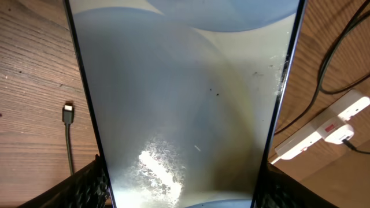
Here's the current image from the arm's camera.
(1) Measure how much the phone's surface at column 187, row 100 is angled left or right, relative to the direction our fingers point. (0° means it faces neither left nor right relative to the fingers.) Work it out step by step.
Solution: Normal (right, down, forward): [-0.05, 0.42, -0.91]
Fingers: [0.01, -0.44, 0.90]
Result: left by 3 degrees
